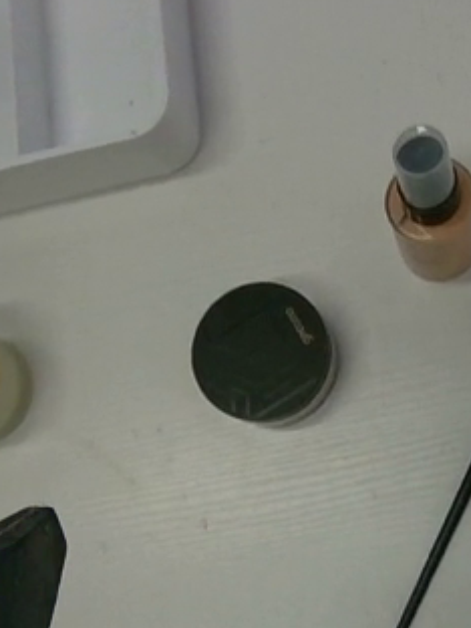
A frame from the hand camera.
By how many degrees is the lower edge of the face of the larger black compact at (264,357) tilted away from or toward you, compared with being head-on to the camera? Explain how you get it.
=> Normal (right, down, forward): [-0.31, -0.17, -0.93]
Result: 7 deg toward me
